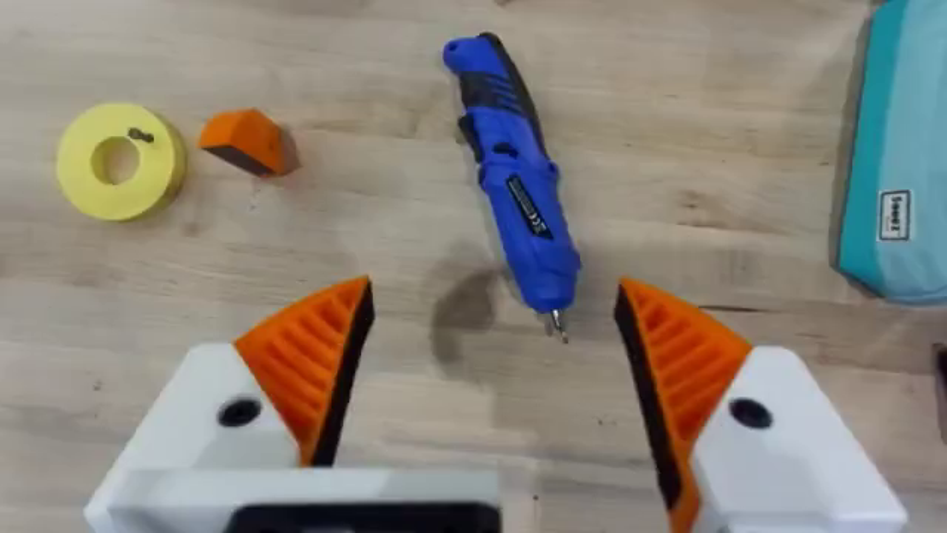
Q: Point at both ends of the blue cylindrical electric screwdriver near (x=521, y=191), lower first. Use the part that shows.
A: (x=564, y=341) and (x=475, y=32)
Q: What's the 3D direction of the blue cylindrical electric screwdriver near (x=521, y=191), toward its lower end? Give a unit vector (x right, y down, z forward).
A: [0.26, 0.96, -0.10]
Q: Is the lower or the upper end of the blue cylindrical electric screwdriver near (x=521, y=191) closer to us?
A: The lower end.
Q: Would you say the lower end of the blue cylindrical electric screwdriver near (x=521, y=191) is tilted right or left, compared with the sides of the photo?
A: Right.
